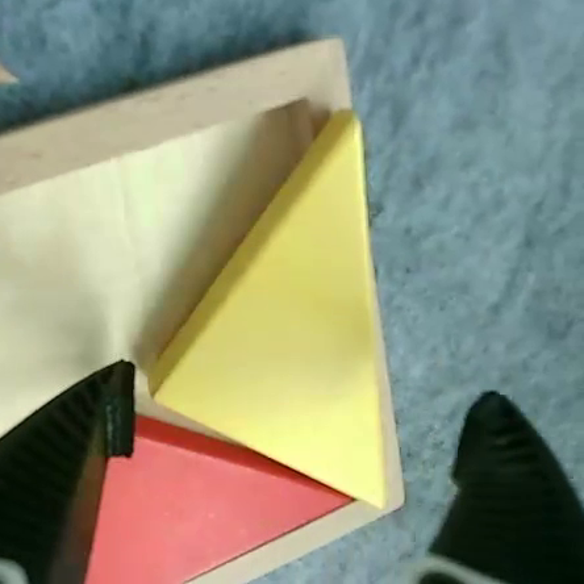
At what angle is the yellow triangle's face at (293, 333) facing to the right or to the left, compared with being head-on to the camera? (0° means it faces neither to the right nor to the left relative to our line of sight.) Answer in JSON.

{"direction": "right", "degrees": 30}

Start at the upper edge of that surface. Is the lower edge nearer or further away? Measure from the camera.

further away

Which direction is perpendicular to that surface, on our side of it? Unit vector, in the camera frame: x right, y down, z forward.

x=0.44, y=0.38, z=-0.81

